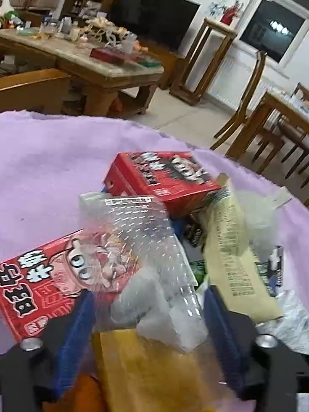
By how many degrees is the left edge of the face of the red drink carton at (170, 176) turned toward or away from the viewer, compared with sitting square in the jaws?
16° toward
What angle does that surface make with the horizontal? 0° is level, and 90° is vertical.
6°
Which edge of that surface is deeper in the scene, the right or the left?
Right
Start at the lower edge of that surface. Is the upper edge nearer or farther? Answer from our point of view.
Farther
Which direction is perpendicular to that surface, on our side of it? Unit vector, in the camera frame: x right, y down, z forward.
[0.31, -0.70, -0.65]
